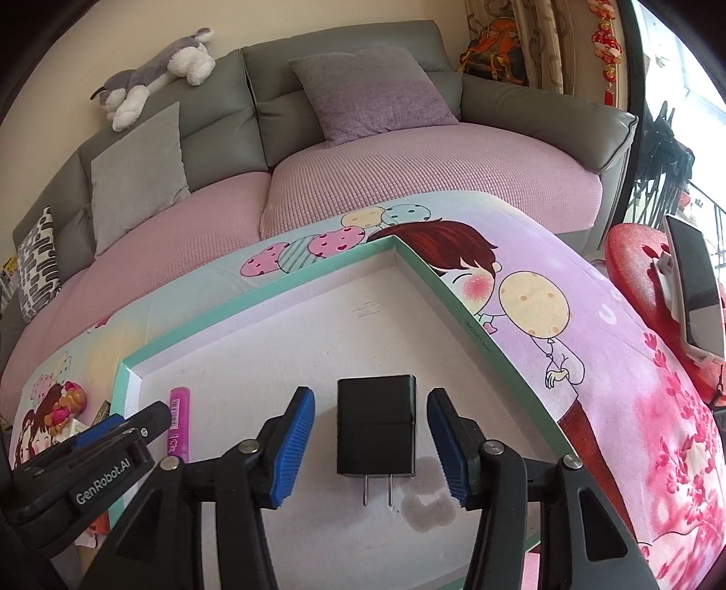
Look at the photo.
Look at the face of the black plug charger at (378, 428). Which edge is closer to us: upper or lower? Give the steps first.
Normal (right, down, forward): x=-0.16, y=-0.59, z=-0.79
Result: lower
